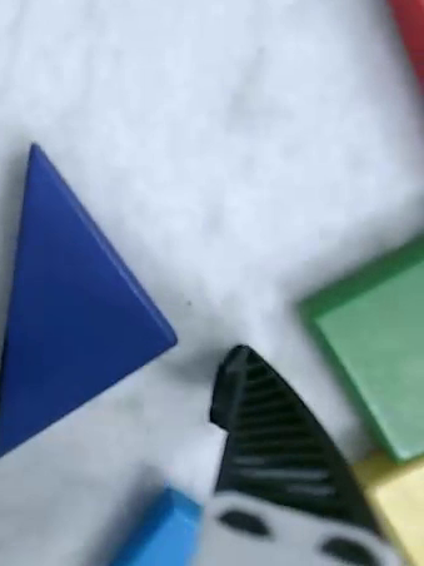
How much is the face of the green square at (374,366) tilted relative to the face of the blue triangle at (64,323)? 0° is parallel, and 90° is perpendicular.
7 degrees.
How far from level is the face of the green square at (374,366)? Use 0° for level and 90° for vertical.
5 degrees.
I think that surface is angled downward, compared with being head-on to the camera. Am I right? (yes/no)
Yes.
